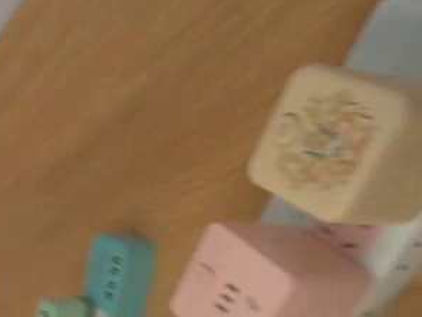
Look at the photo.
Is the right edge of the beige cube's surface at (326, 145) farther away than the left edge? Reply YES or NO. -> NO
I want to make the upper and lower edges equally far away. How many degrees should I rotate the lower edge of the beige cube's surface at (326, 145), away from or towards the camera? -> Turn it away from the camera by 7°
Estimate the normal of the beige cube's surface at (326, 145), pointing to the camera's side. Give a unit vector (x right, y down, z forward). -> (-0.68, -0.08, -0.73)
